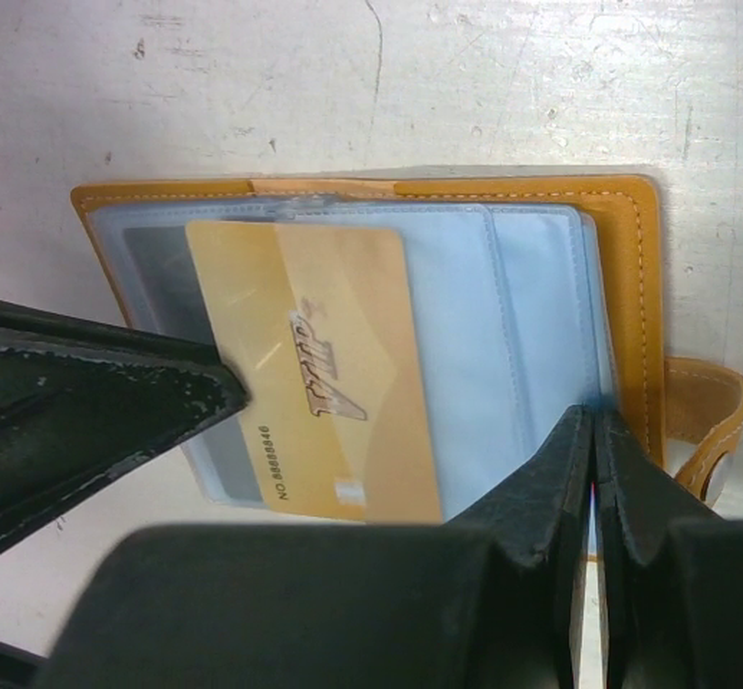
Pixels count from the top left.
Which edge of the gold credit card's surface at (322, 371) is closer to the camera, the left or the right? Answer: The right edge
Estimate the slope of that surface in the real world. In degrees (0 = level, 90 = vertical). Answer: 4°
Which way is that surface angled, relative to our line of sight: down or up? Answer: Down
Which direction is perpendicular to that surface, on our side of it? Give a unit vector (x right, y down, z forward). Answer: (-0.50, 0.43, -0.75)
